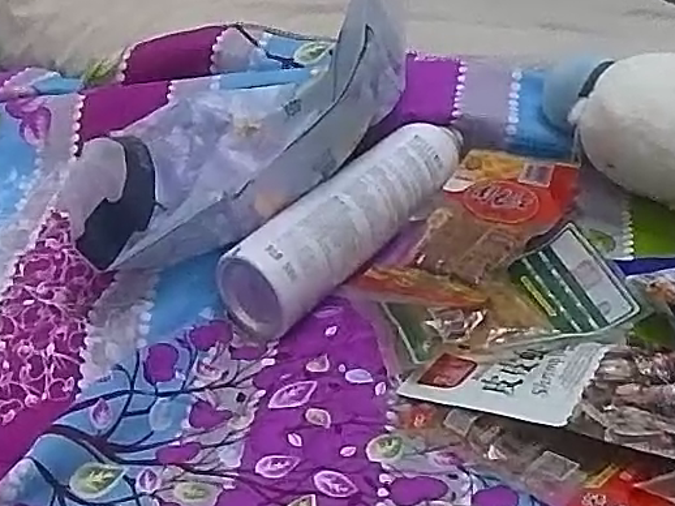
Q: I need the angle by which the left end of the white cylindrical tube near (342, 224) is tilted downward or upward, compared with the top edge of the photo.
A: Down by 40 degrees
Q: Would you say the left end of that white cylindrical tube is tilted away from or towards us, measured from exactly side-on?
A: Towards
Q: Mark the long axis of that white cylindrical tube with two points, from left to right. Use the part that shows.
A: (235, 318) and (454, 134)
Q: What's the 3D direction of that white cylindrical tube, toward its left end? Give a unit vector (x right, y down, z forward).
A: x=-0.61, y=0.50, z=-0.61
